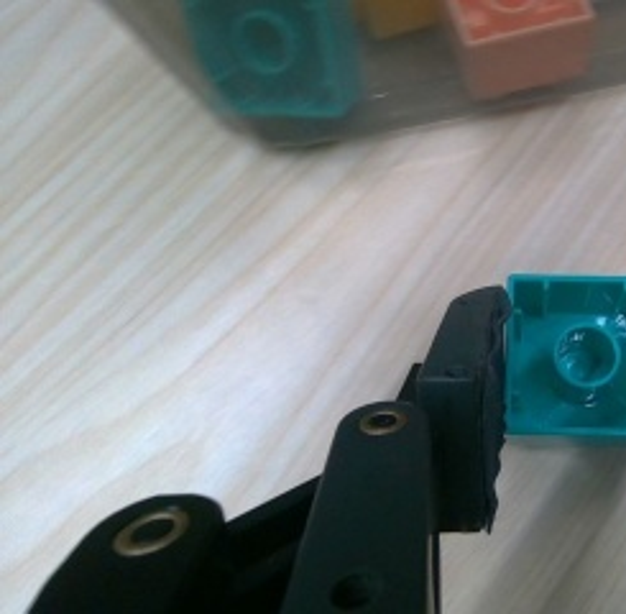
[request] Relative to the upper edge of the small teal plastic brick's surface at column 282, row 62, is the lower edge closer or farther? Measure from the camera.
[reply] Farther
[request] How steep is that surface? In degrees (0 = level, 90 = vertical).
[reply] 88°
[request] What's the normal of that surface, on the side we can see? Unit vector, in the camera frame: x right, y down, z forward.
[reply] (0.10, 0.93, -0.35)
